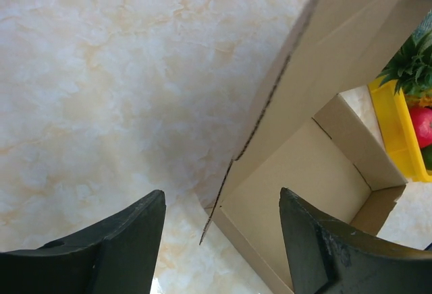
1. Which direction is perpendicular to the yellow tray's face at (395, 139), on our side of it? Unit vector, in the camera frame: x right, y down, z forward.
[-0.98, 0.15, -0.12]
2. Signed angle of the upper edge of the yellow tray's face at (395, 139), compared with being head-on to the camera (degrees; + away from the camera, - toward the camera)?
-11
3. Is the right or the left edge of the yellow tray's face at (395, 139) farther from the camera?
Left
